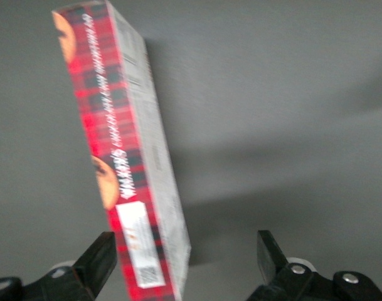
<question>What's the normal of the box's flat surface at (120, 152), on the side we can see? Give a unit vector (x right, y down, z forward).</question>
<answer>[-0.09, 0.12, -0.99]</answer>
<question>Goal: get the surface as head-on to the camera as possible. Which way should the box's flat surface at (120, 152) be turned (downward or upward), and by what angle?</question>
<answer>Turn it 8 deg upward</answer>
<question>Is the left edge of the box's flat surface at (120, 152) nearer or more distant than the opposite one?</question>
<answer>More distant</answer>
